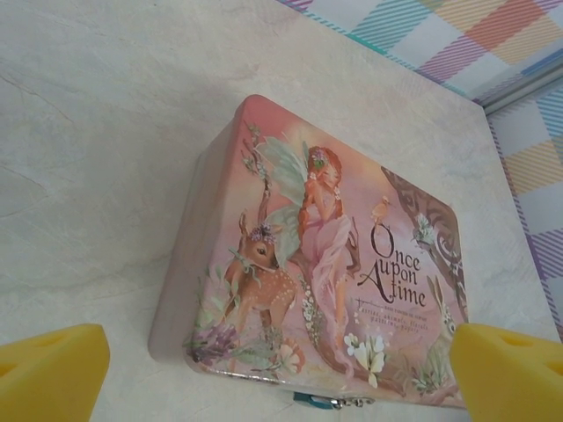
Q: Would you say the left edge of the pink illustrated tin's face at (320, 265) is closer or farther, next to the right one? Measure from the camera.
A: Closer.
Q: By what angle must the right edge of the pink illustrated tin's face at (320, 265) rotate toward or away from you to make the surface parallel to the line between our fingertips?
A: Turn it toward me by 34°.
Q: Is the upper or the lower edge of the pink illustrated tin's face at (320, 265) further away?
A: Upper.
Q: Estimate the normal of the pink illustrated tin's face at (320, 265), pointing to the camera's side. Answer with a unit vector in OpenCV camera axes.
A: [0.57, -0.31, -0.76]
